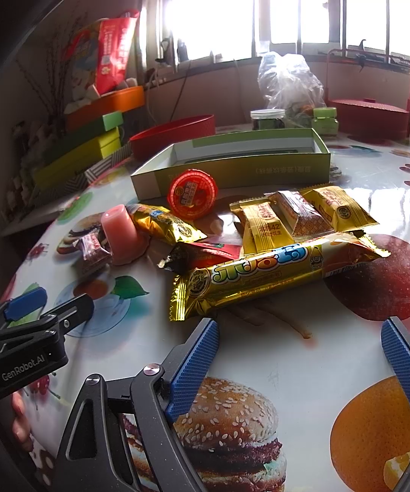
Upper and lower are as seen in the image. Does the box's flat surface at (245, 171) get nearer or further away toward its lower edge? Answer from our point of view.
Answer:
further away
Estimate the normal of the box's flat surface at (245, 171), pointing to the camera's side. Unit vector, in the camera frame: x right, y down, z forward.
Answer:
[-0.23, 0.64, -0.74]
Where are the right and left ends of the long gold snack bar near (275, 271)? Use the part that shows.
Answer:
(385, 239) and (165, 301)
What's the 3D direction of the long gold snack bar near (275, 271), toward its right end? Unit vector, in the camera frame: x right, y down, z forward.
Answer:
[0.95, -0.26, -0.15]
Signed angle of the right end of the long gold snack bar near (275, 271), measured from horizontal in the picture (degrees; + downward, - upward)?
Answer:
-16
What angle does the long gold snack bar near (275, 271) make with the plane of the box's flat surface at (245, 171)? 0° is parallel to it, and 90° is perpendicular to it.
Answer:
16°
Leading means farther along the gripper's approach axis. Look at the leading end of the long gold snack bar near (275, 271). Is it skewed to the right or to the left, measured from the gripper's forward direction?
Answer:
right
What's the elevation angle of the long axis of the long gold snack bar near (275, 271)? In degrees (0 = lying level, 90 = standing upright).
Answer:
2°
